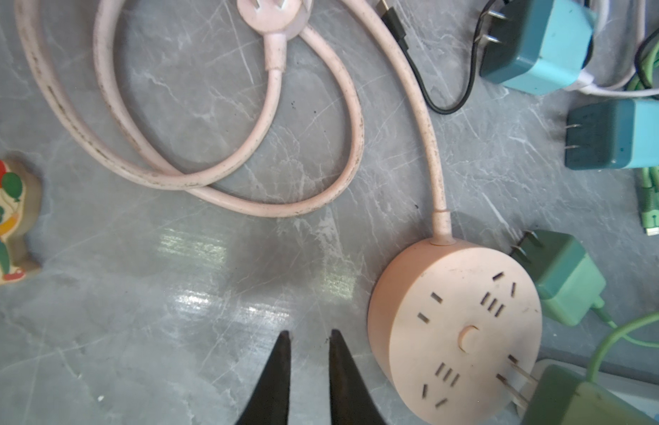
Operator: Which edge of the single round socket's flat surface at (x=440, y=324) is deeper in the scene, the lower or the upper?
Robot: lower
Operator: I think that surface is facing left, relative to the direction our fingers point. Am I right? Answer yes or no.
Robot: no
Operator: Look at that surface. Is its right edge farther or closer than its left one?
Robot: farther
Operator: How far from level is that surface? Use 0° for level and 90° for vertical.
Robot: 0°
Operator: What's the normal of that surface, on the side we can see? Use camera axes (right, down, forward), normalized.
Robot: [0.25, 0.10, -0.96]
